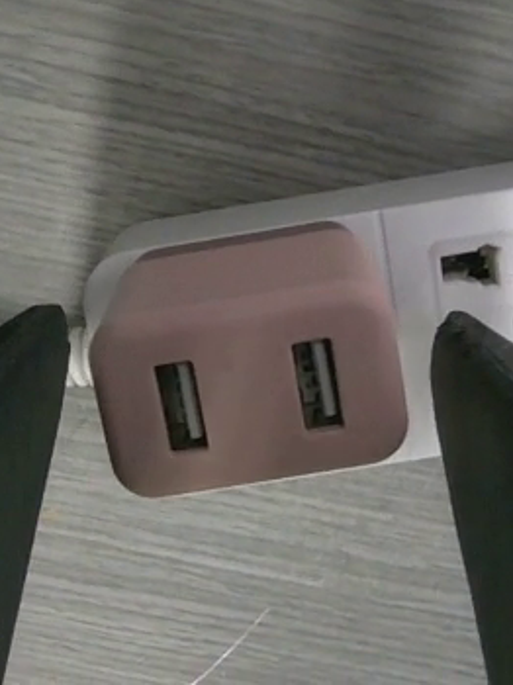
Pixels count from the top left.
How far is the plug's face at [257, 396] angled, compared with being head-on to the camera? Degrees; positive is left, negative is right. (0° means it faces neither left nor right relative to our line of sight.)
-1
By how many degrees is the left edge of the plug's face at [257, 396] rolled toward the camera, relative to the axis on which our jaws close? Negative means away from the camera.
0
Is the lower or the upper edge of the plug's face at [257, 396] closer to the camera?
the upper edge
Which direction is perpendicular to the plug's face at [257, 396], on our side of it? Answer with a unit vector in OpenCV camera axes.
[0.01, 0.23, -0.97]
